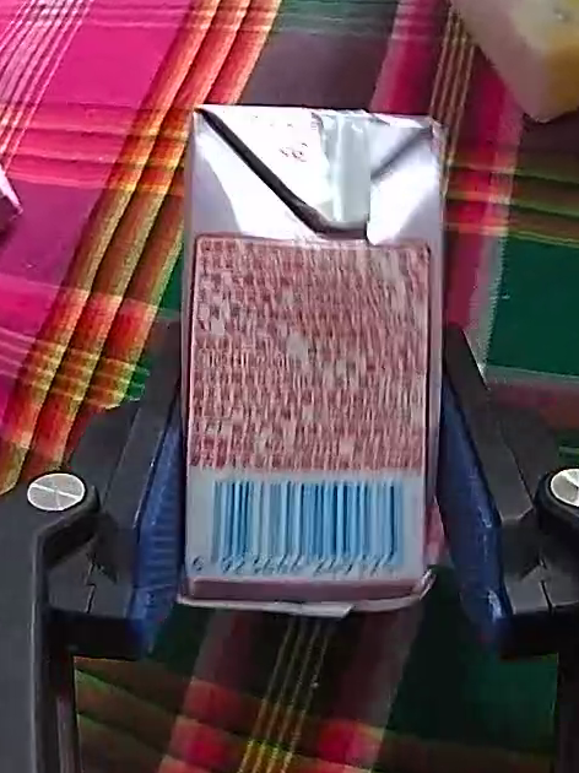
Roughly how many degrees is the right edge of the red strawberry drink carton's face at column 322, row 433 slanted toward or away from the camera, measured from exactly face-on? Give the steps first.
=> Normal (right, down, forward): x=0.02, y=0.11, z=-0.99
Result: 3 degrees away from the camera.
